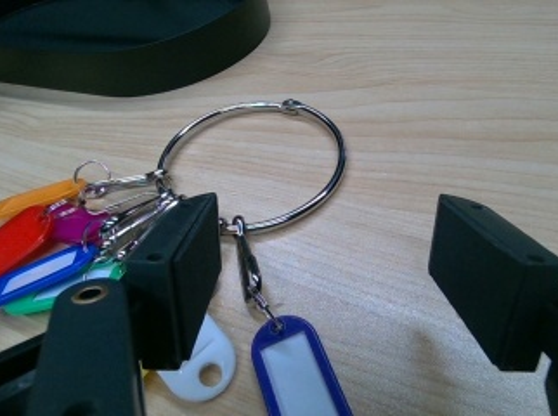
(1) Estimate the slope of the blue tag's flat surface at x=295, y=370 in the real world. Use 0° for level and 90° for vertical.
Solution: 2 degrees
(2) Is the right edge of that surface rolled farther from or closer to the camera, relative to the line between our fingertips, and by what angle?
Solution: 7 degrees closer
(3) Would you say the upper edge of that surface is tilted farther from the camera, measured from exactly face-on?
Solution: yes
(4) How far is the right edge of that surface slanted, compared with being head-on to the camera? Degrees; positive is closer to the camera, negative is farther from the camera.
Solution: 7
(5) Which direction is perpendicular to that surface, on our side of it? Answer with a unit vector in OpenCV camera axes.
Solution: x=-0.15, y=-0.62, z=-0.77
